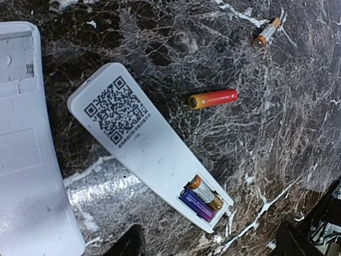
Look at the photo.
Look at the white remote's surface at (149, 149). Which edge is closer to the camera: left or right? the left edge
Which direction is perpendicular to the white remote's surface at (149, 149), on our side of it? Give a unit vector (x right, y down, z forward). (0.55, 0.19, -0.81)
